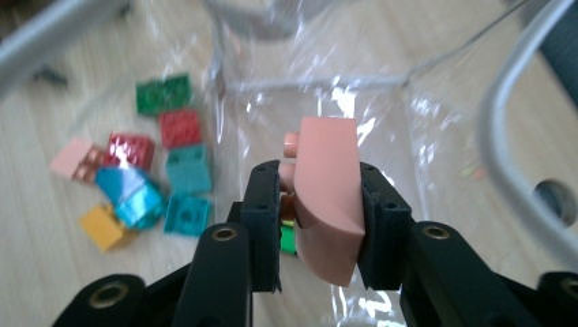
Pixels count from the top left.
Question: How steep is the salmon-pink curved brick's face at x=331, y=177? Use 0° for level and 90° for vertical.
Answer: 31°

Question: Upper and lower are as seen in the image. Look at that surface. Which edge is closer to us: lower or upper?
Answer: lower

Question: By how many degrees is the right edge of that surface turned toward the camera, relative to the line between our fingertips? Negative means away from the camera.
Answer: 2

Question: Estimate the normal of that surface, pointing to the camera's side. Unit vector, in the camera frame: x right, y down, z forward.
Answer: (-0.02, -0.69, -0.72)

